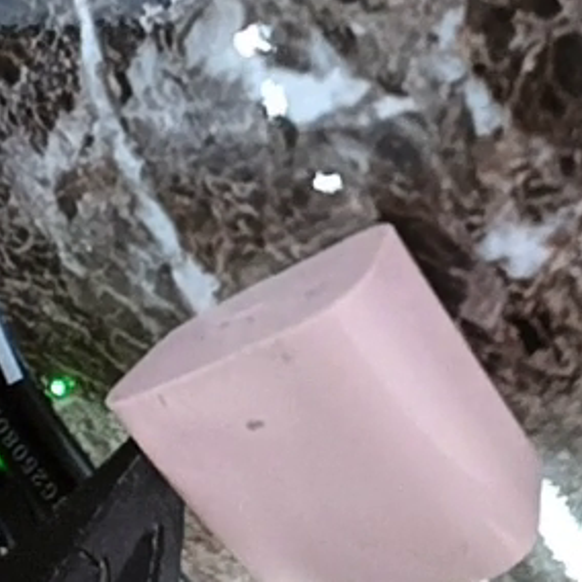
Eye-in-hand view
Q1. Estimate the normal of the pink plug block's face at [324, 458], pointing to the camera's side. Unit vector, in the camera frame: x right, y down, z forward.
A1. x=-0.29, y=0.43, z=-0.86

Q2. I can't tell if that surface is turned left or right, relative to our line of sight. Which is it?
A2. Left.

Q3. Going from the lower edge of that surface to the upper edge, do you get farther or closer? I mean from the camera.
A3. Closer.

